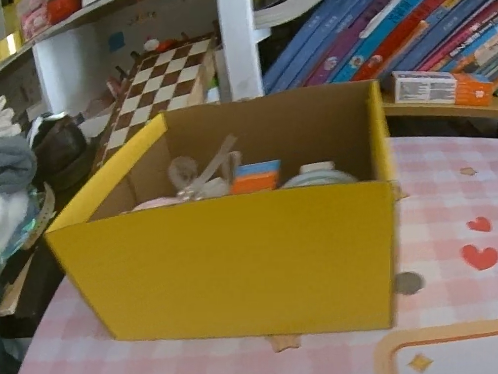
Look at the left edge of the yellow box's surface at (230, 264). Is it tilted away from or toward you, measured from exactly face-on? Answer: away
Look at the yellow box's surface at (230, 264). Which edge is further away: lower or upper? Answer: lower
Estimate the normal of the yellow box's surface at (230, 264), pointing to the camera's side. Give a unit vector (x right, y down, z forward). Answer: [-0.21, 0.51, -0.83]
